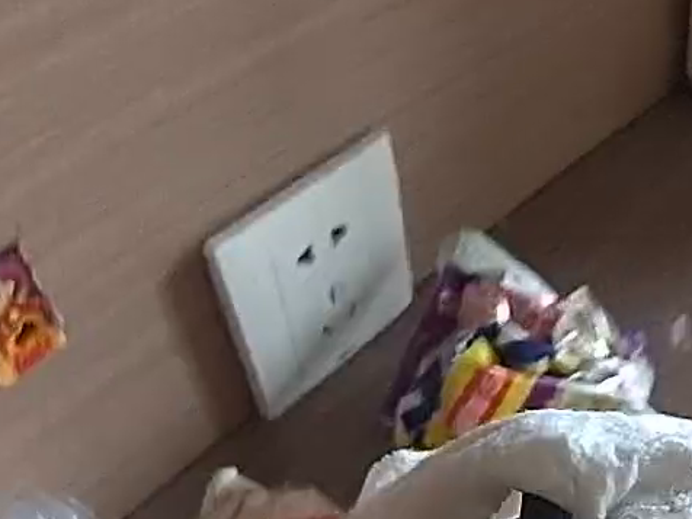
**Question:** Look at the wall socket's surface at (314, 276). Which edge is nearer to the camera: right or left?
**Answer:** Left

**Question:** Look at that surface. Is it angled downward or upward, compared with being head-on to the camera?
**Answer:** Down

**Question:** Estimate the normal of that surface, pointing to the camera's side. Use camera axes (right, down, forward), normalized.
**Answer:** x=0.67, y=0.35, z=-0.65

